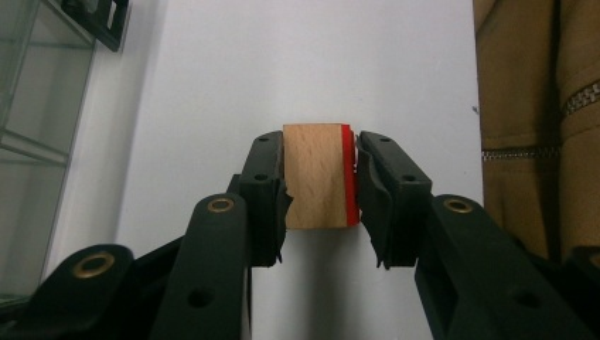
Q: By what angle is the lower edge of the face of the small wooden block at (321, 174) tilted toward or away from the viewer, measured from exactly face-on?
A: 10 degrees toward the viewer
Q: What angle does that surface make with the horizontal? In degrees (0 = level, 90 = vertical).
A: 2 degrees
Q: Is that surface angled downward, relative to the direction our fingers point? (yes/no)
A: no
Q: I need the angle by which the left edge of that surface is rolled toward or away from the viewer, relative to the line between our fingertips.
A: 2 degrees toward the viewer
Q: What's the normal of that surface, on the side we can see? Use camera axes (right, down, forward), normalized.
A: x=0.04, y=-0.19, z=-0.98
